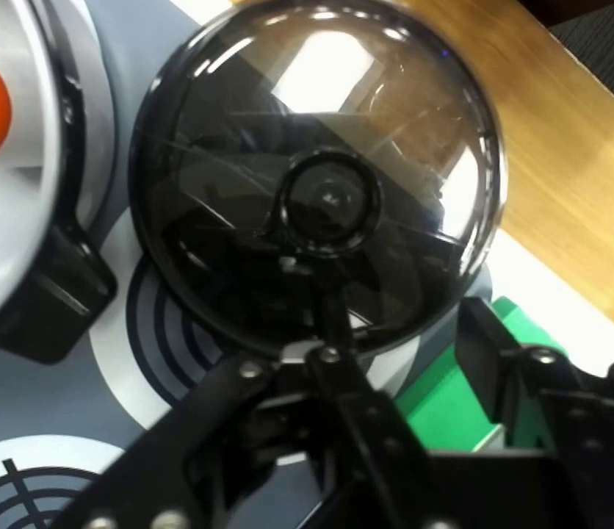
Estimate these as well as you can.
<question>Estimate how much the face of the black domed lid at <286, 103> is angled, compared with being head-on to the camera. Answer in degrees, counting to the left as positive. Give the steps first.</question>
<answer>Normal (right, down, forward): [0.10, 0.24, -0.97]
Result: -3</answer>
